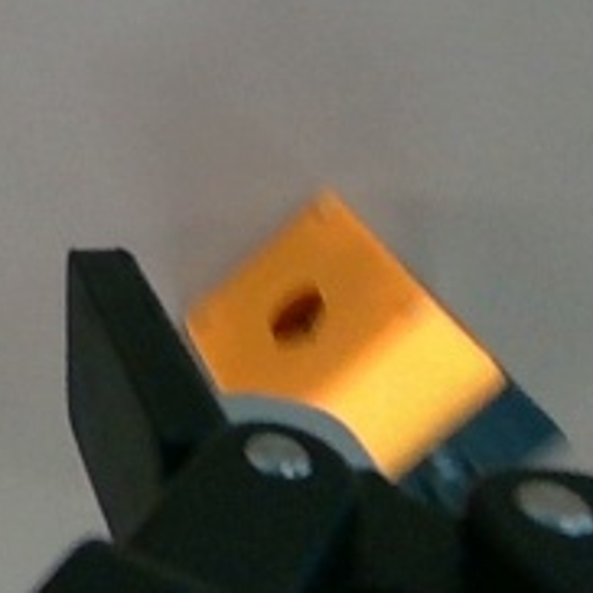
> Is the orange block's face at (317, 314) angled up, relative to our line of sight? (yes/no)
yes
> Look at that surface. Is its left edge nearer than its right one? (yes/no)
no
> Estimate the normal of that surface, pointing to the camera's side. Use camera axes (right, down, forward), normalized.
[-0.58, -0.56, -0.59]
